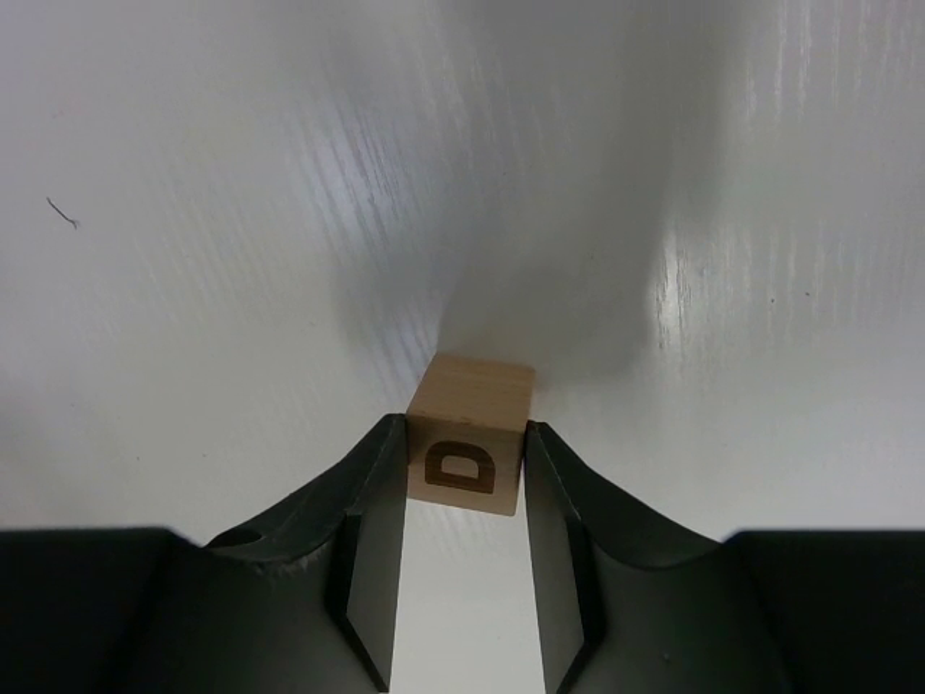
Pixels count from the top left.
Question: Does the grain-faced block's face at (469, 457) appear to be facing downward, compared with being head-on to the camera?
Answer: Yes.

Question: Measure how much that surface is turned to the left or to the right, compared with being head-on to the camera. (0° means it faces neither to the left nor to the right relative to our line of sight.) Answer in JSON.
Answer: {"direction": "left", "degrees": 14}

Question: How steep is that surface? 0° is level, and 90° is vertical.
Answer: 5°.

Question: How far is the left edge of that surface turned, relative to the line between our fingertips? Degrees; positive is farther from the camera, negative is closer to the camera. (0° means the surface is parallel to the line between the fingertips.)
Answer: 12

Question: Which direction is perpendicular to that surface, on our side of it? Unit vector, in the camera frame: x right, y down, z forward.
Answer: (-0.21, 0.41, -0.89)

